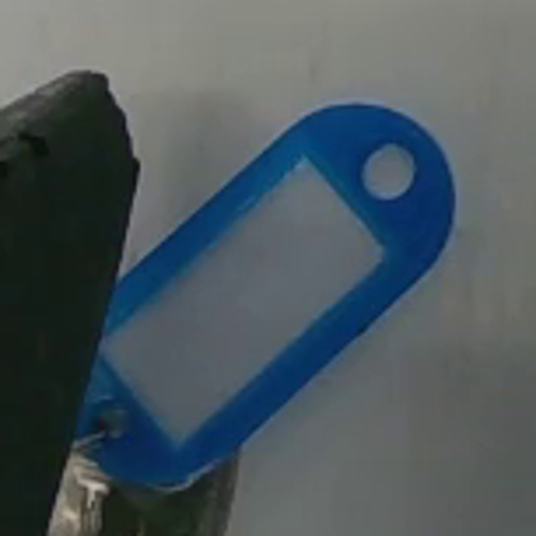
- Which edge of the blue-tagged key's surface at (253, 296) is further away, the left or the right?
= Left
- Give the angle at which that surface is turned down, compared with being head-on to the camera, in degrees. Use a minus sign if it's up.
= -6
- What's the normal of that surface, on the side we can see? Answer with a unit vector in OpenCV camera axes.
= [-0.26, -0.12, -0.96]
